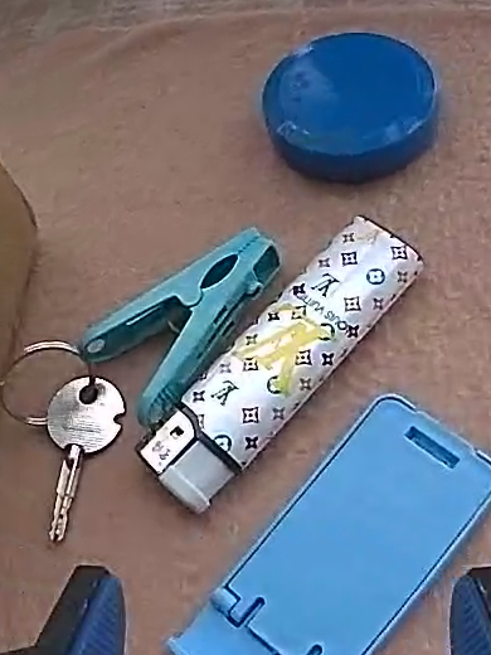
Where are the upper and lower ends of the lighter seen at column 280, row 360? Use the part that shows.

column 394, row 231 and column 166, row 489

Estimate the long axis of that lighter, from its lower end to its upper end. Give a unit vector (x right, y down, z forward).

[0.66, -0.73, 0.19]

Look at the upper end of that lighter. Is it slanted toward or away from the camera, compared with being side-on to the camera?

away from the camera

